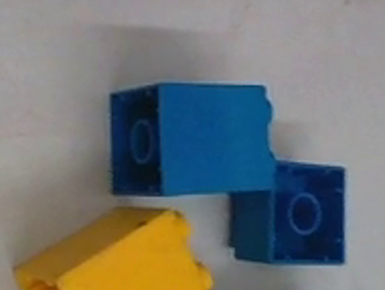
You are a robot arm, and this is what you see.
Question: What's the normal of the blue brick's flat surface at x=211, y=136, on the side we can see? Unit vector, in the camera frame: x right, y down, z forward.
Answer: x=0.54, y=-0.04, z=-0.84

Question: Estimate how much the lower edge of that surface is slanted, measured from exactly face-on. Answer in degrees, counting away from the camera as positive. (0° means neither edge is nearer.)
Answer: -3

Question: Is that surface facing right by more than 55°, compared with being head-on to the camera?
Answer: No.

